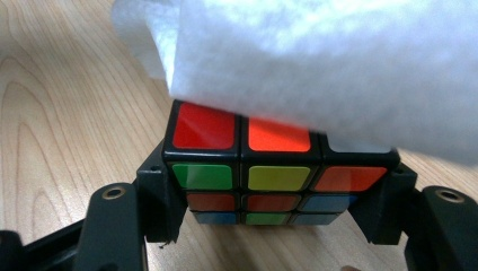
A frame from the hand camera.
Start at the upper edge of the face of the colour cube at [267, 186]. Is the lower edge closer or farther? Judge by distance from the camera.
Farther
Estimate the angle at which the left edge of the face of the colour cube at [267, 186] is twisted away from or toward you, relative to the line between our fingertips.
Away from me by 1 deg
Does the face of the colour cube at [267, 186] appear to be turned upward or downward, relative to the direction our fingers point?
Downward
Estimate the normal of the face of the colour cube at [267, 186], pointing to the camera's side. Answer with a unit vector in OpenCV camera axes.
x=-0.01, y=0.78, z=-0.63
